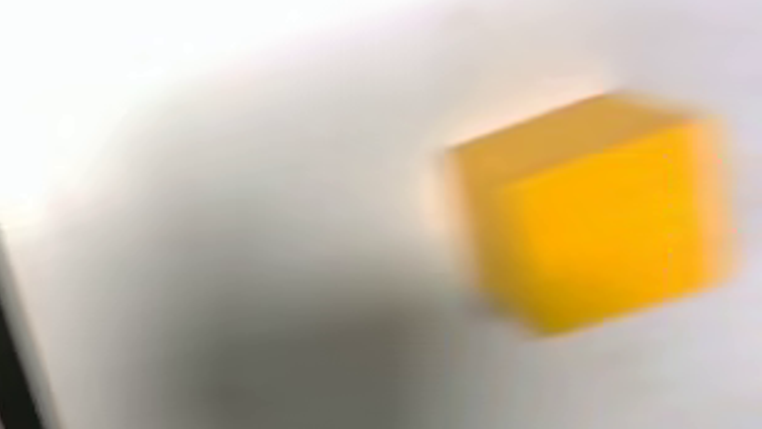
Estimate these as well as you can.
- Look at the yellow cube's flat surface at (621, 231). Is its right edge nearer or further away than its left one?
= Further away.
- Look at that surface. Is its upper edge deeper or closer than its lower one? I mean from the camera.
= Closer.
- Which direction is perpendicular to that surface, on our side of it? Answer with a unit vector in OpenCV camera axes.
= [0.25, 0.26, -0.93]
